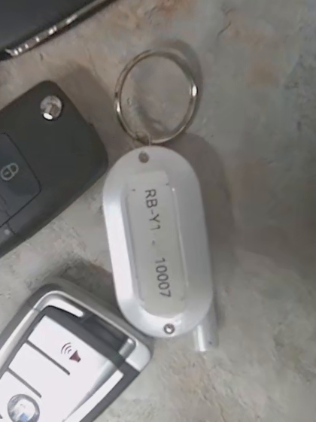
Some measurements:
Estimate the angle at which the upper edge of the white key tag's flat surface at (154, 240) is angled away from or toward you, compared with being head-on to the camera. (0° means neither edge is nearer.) toward me by 4°
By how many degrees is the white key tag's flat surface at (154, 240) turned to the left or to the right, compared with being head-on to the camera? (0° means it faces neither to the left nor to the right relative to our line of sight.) 0°
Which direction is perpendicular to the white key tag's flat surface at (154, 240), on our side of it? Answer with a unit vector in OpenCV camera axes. [0.00, 0.02, -1.00]
